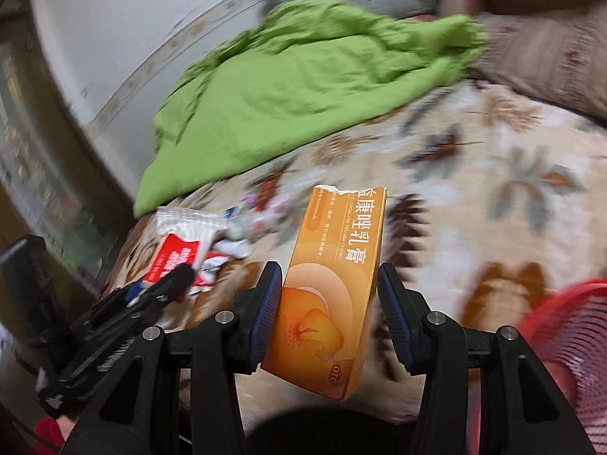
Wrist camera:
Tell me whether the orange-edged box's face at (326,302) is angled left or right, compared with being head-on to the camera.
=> left
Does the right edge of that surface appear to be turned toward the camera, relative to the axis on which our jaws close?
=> yes
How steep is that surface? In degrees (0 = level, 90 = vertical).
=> 26 deg
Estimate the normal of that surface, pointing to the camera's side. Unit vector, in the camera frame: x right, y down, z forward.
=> (-0.33, -0.36, -0.87)
